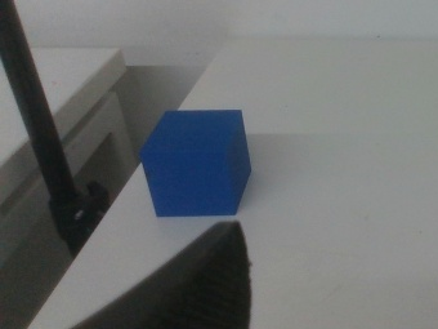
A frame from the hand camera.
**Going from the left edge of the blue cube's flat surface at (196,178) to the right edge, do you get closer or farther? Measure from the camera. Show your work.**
Normal (right, down, forward): x=-0.21, y=0.61, z=-0.77
Result: Closer.

